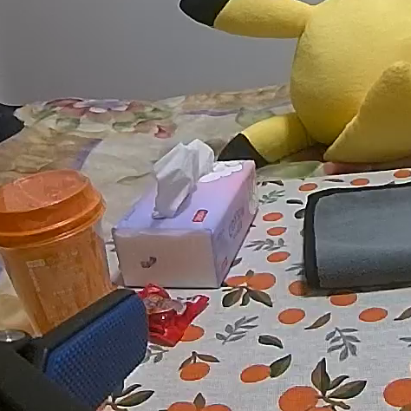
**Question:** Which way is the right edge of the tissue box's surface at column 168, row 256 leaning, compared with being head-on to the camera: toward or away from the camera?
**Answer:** toward

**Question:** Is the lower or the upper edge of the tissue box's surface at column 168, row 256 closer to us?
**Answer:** upper

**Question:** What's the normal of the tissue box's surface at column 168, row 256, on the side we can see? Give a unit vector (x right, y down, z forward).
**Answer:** x=-0.30, y=0.36, z=-0.88

